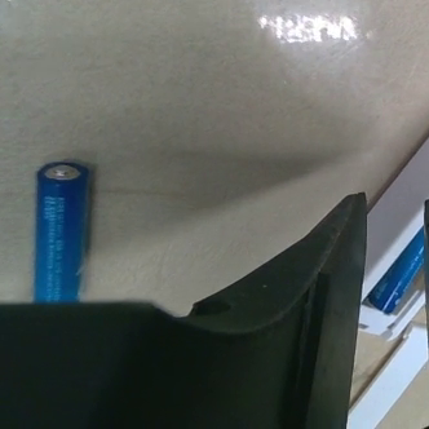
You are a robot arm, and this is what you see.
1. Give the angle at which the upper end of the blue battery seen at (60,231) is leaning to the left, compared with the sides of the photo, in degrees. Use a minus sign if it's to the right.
-2
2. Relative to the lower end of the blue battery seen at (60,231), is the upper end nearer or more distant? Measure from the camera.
Nearer
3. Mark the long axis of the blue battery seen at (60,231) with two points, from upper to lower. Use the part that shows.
(62,162) and (57,304)
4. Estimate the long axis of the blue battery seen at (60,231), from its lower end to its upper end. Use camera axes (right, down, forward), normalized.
x=0.10, y=-0.82, z=-0.56
